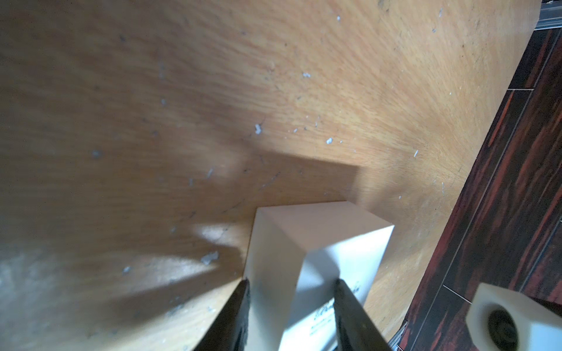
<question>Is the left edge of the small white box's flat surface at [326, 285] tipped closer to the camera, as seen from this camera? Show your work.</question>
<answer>Normal (right, down, forward): x=0.57, y=0.31, z=-0.76
Result: yep</answer>
